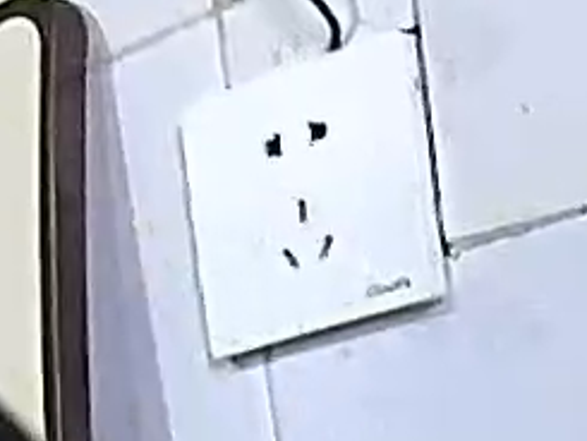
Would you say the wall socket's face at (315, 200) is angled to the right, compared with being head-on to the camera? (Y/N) N
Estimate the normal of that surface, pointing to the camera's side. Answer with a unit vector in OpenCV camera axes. [-0.61, -0.07, -0.79]
